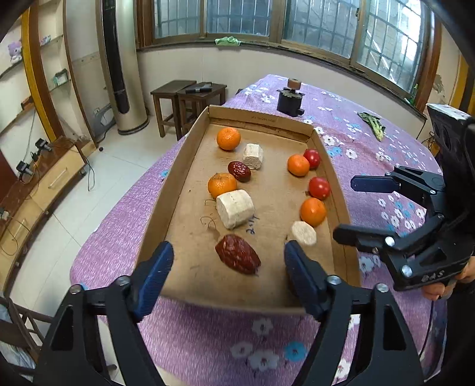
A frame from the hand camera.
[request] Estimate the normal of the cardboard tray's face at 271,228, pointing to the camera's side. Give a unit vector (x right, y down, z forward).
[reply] x=0.13, y=-0.63, z=-0.77
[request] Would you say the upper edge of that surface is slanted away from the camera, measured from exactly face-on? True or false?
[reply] True.
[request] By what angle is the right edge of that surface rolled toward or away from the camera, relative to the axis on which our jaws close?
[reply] 5 deg away from the camera.
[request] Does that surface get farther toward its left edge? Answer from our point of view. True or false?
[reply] False.
